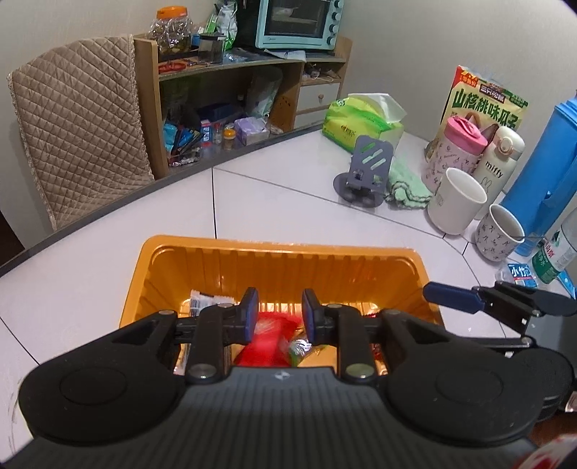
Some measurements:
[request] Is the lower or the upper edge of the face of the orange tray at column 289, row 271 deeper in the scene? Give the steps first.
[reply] Normal (right, down, forward): x=0.09, y=0.57, z=-0.82
Result: the lower edge
